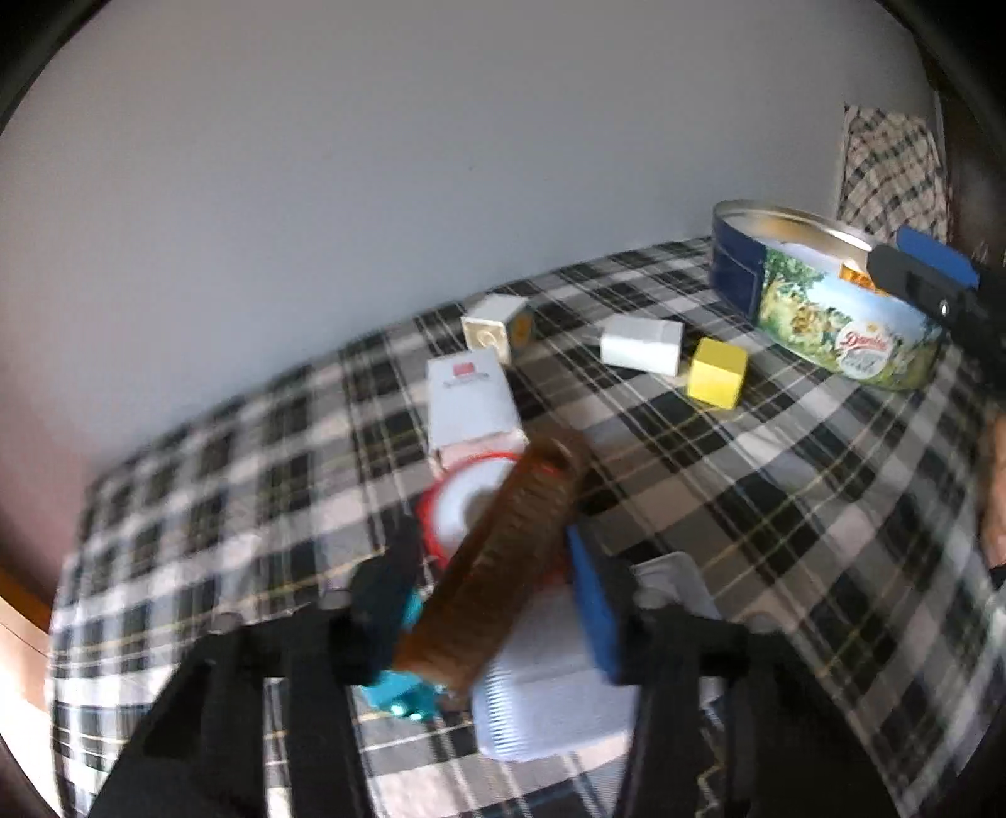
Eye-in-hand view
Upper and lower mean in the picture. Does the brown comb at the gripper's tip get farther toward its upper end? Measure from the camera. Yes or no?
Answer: Yes.
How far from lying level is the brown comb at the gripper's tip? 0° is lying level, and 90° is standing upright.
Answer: 3 degrees.
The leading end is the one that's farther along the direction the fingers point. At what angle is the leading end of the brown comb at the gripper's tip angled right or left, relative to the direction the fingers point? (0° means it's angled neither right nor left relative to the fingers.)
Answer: 32 degrees right.
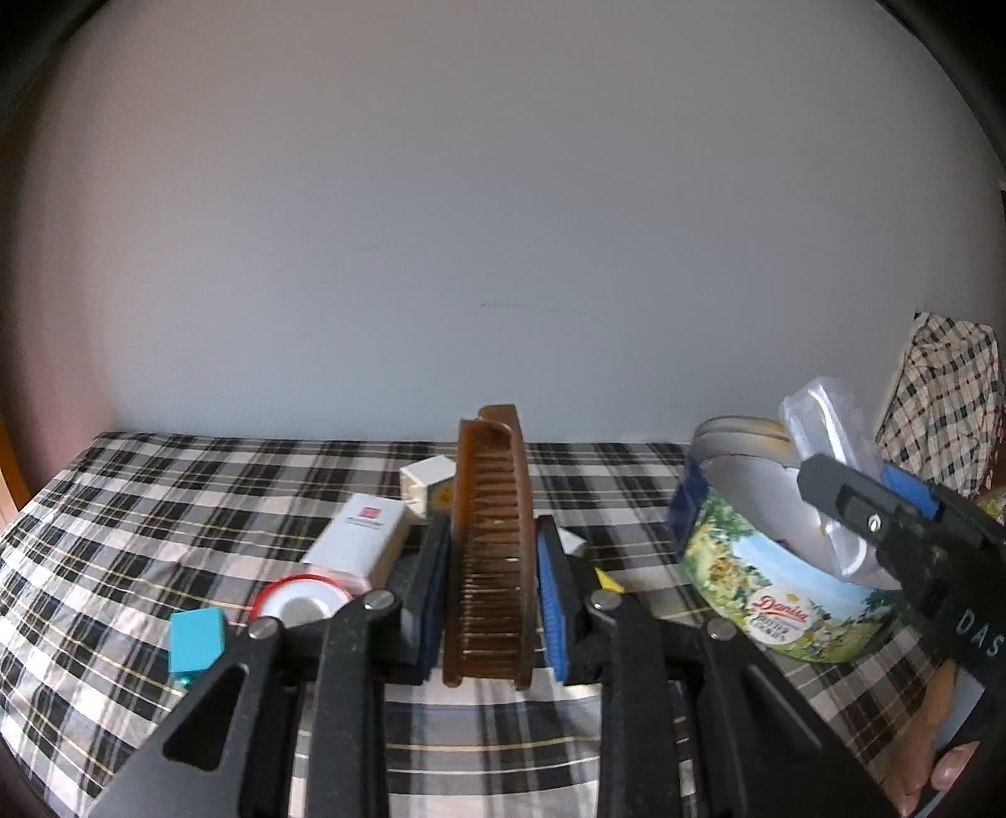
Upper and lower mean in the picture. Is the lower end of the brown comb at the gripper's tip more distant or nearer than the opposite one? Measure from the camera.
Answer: Nearer.
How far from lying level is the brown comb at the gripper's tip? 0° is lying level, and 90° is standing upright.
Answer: 24 degrees.
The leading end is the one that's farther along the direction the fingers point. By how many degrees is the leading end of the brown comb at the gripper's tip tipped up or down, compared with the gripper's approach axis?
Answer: 34 degrees up.
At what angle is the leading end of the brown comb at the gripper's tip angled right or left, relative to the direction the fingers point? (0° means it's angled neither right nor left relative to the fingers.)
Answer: 1 degree right.
